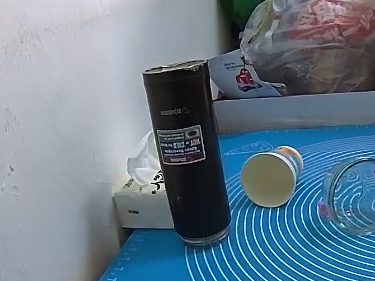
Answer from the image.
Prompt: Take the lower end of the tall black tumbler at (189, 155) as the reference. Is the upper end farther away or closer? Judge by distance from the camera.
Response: closer

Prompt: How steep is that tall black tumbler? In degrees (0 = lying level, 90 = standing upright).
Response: 89 degrees

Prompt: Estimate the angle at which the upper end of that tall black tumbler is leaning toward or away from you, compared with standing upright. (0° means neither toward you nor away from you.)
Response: 1 degree toward me

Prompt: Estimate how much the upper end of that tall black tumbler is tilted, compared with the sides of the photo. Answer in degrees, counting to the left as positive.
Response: 12

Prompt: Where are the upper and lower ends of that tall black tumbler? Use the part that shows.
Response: (171, 64) and (209, 245)

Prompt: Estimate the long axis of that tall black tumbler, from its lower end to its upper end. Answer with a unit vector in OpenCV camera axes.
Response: [-0.20, -0.94, -0.29]

